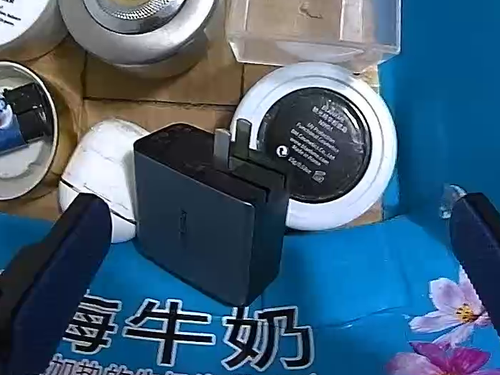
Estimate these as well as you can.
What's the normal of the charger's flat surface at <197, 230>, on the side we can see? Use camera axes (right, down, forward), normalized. (-0.51, 0.40, -0.76)
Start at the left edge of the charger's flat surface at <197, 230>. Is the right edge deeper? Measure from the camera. No.
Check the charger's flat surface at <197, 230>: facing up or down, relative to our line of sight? Down.
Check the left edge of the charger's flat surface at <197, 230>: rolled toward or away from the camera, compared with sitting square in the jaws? Away.
